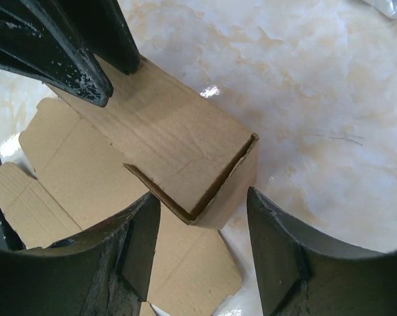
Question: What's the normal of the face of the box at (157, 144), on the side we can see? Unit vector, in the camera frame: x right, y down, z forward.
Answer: x=-0.32, y=-0.21, z=-0.92

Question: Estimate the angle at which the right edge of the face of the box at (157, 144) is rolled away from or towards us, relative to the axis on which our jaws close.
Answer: 17 degrees towards us

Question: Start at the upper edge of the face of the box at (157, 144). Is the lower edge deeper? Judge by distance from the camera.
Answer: no

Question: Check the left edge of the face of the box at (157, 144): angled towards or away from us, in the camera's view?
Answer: away from us

